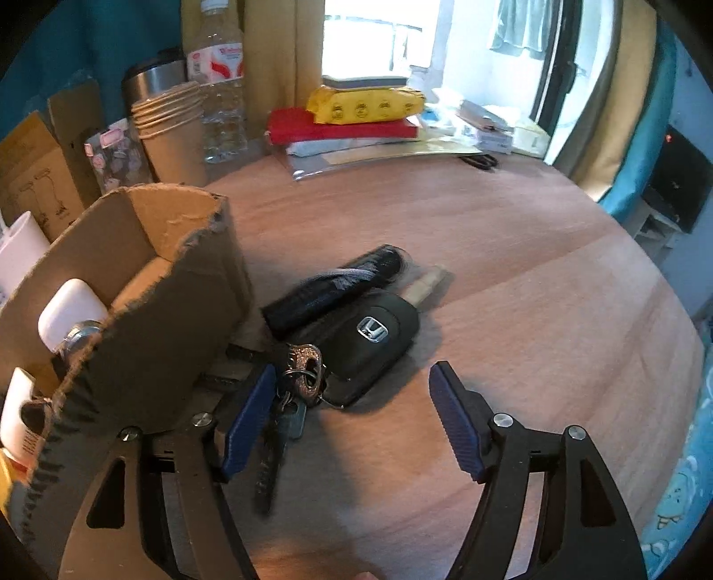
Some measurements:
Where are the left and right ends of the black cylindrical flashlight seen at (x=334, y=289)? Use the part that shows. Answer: (x=266, y=326) and (x=403, y=253)
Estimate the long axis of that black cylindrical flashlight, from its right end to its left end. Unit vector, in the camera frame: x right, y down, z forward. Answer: [-0.82, 0.45, -0.36]
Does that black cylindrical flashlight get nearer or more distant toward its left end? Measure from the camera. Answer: Nearer.
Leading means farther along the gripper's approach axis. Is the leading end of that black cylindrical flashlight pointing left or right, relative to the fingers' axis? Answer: Right.
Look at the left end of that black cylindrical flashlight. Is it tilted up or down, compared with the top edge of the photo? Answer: Down.
